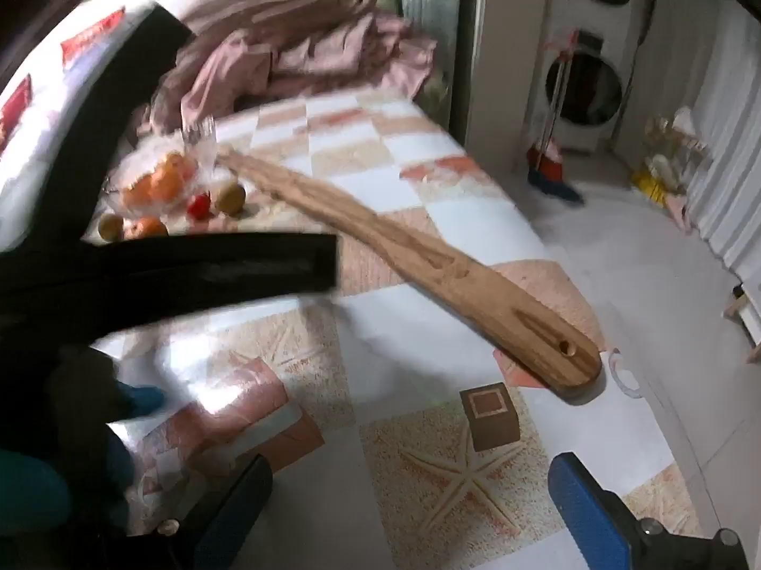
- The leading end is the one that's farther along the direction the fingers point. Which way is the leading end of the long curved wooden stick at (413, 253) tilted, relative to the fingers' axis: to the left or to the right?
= Left.
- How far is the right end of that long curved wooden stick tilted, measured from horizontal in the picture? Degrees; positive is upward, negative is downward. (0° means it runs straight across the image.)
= -31
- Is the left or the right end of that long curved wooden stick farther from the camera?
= Left.
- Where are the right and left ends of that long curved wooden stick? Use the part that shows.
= (595, 380) and (218, 154)
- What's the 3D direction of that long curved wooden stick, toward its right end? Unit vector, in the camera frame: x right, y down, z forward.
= [0.70, 0.49, -0.52]
